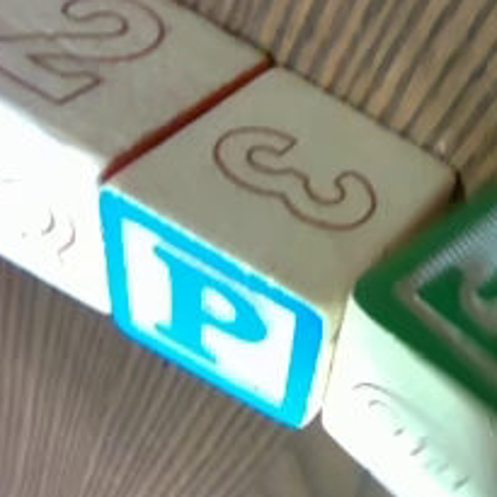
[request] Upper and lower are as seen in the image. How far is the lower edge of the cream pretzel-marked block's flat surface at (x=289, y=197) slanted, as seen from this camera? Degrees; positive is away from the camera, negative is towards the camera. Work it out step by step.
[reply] Normal (right, down, forward): x=-0.01, y=-0.54, z=-0.84
Result: -36
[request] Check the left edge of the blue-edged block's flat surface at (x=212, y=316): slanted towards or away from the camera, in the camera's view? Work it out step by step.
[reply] Normal (right, down, forward): x=-0.61, y=0.57, z=-0.54
Result: Away.
